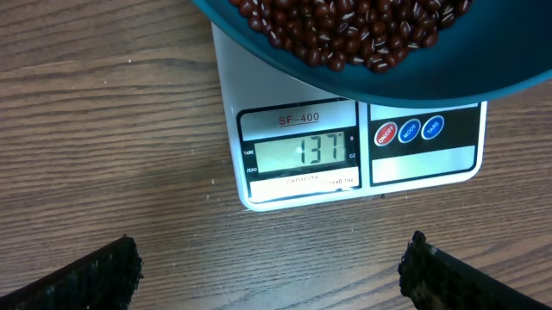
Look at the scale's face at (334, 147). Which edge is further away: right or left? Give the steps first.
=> Normal (right, down, forward): x=0.07, y=0.23, z=-0.97
Result: right
